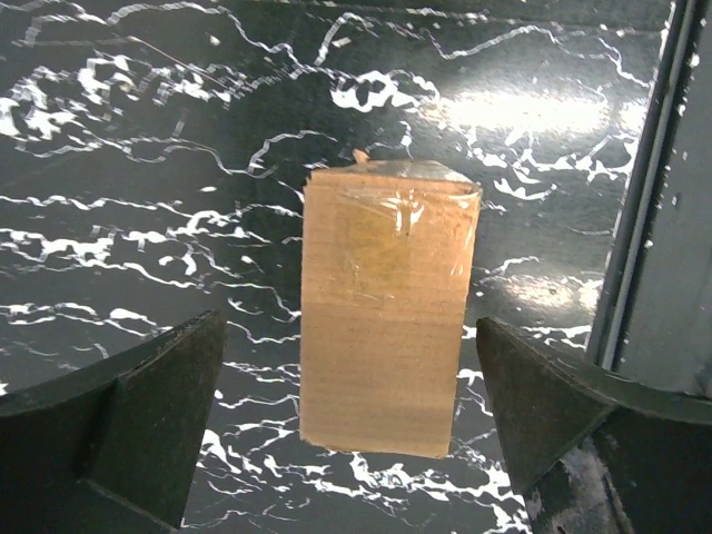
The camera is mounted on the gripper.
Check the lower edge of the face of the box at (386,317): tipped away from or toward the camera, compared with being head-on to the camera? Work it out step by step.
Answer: Normal (right, down, forward): [-0.11, 0.26, -0.96]
Result: away
